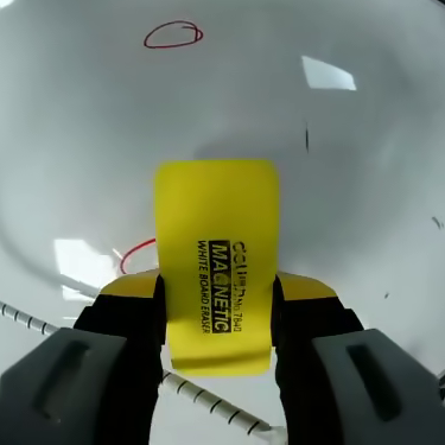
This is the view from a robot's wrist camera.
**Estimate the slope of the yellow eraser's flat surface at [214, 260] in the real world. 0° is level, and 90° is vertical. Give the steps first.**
Normal (right, down, forward): [0.02, 0.10, -0.99]
Up: [0.11, 0.10, -0.99]
Result: 5 degrees

